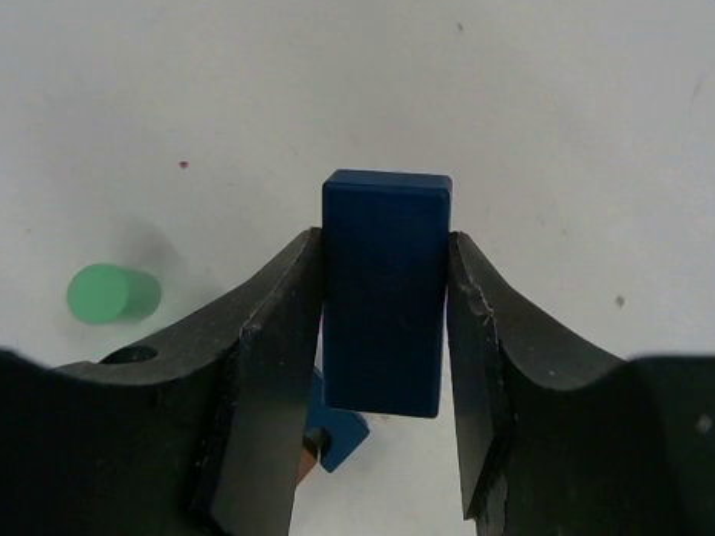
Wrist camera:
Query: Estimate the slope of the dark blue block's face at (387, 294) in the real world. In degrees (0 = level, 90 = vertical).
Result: 31 deg
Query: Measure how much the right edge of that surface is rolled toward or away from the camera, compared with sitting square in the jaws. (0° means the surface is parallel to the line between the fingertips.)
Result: 5 deg toward the camera
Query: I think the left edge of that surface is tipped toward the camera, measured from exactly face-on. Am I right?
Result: no
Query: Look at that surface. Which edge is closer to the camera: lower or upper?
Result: the upper edge
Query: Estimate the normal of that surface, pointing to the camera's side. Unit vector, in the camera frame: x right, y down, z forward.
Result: (-0.18, 0.41, -0.90)
